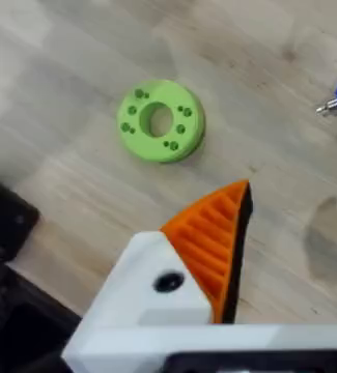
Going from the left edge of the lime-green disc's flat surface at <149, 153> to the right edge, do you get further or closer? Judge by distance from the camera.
closer
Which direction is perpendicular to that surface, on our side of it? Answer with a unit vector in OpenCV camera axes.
x=-0.46, y=-0.01, z=-0.89
